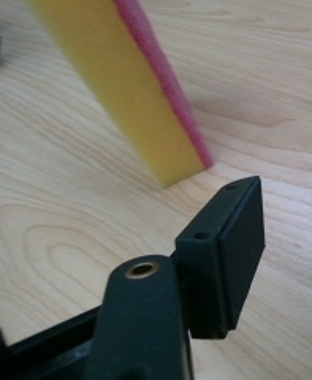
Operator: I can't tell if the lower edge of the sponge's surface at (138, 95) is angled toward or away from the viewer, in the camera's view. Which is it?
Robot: away
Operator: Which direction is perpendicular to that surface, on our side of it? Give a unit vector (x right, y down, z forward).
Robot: x=0.17, y=0.67, z=-0.72
